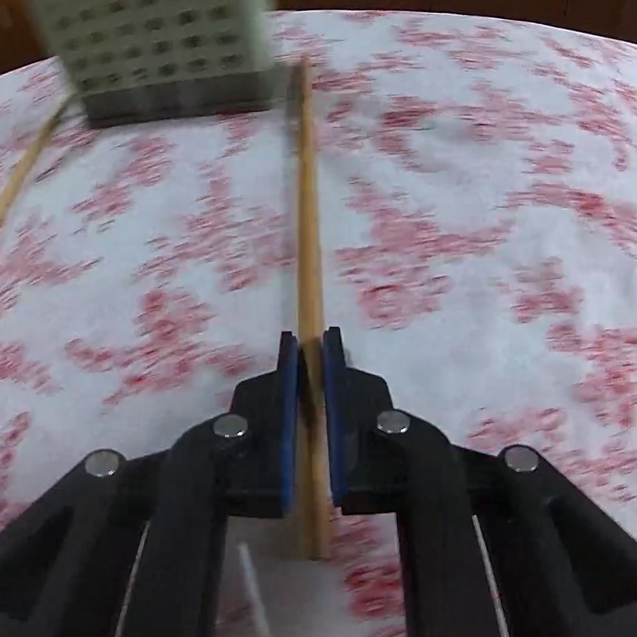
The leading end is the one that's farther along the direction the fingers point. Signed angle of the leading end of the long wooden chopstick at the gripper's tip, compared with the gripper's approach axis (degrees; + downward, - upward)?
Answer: -36
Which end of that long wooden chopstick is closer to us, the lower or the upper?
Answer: Lower
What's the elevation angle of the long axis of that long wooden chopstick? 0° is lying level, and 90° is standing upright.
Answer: 0°
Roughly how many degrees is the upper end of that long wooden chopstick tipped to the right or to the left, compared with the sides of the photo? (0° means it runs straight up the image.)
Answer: Left by 1°
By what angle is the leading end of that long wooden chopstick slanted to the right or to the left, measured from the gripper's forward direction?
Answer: Left by 1°
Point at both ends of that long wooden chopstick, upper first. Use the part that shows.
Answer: (305,60) and (316,558)
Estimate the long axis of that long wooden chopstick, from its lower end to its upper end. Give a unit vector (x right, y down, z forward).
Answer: [-0.03, -0.88, 0.48]
